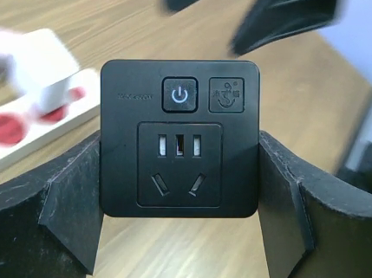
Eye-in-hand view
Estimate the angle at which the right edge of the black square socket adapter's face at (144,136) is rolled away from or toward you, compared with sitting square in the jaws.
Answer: away by 2 deg
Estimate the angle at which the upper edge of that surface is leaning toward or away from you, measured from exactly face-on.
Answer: toward by 5 deg
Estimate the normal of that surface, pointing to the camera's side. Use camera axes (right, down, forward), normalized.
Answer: (0.00, 0.09, -1.00)
